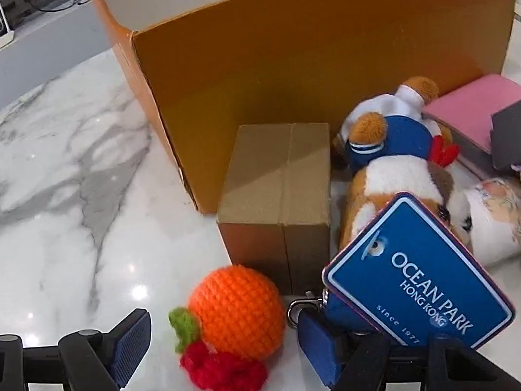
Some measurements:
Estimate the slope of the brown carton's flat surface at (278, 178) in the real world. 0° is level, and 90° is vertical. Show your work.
Normal (right, down, forward): [-0.16, -0.62, -0.77]
Up: [-0.15, -0.65, -0.74]
Result: 2 degrees.

